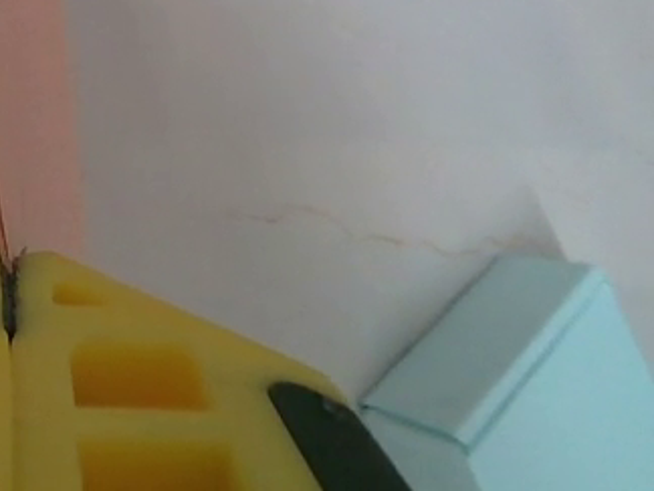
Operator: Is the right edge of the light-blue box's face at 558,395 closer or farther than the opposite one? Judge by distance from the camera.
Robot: farther
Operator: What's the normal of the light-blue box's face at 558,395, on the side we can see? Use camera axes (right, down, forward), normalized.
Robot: [0.70, 0.05, -0.71]
